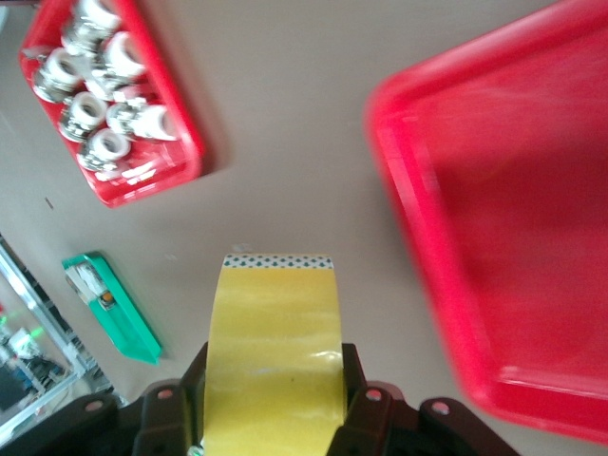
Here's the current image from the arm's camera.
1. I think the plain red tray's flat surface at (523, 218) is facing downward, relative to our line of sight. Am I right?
yep
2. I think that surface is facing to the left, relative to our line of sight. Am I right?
yep
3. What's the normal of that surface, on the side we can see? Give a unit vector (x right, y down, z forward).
(-0.56, 0.47, -0.68)
